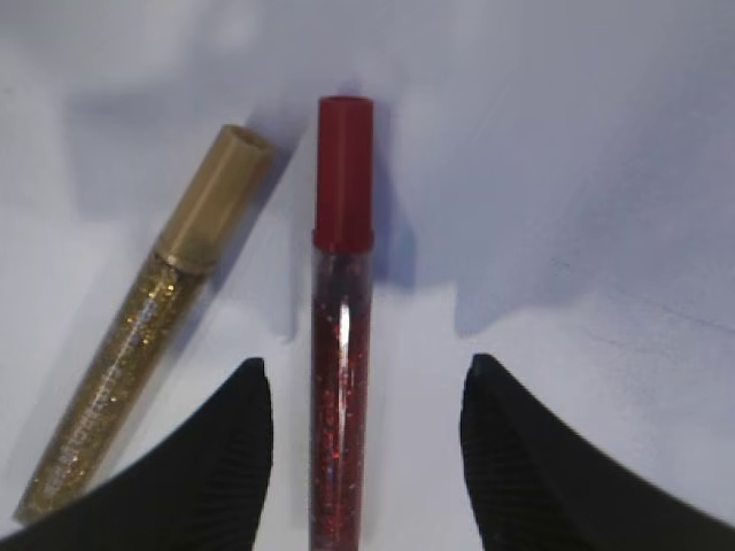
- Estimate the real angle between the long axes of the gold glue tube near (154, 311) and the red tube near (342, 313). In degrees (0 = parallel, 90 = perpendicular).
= 30°
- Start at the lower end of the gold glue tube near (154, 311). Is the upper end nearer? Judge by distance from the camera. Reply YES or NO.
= YES
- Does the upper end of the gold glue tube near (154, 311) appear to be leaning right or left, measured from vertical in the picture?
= right
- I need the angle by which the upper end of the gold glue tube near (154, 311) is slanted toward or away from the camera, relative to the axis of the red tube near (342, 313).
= 10° toward the camera
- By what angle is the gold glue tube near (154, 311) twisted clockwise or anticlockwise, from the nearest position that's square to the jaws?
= 32° clockwise
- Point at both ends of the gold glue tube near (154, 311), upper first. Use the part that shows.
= (253, 132) and (34, 527)
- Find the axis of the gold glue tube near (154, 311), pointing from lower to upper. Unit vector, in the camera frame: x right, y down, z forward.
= x=0.53, y=-0.77, z=-0.34
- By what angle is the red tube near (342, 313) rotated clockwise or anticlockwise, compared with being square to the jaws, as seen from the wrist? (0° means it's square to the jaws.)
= 2° clockwise
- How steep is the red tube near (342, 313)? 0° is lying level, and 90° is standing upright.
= 1°
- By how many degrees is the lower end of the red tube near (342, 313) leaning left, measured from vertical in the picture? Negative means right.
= 1
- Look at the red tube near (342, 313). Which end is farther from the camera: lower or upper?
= the lower end
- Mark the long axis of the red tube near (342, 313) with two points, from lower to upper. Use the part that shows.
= (336, 550) and (346, 97)
